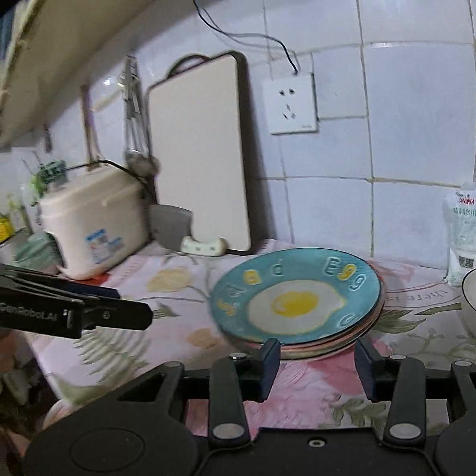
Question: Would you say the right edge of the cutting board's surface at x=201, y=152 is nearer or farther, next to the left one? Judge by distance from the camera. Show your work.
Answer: Normal (right, down, forward): x=-0.64, y=0.30, z=-0.70
Result: nearer

